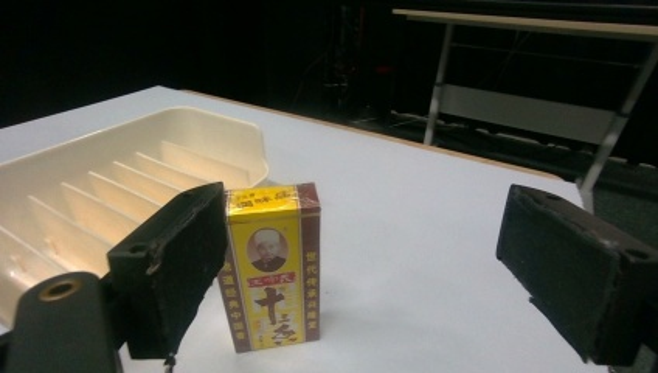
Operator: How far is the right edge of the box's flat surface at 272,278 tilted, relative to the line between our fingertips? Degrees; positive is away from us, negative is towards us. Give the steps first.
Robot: Normal (right, down, forward): (0.21, 0.54, -0.82)
Line between the fingertips: (1.00, 0.01, 0.01)
Result: 12
